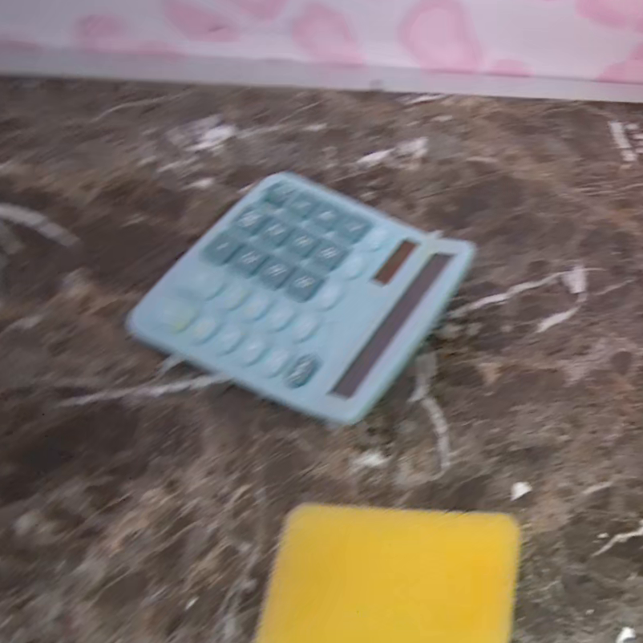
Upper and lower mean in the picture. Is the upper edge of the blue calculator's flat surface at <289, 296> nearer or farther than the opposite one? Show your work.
Normal (right, down, forward): x=-0.36, y=-0.51, z=-0.78
Result: Farther

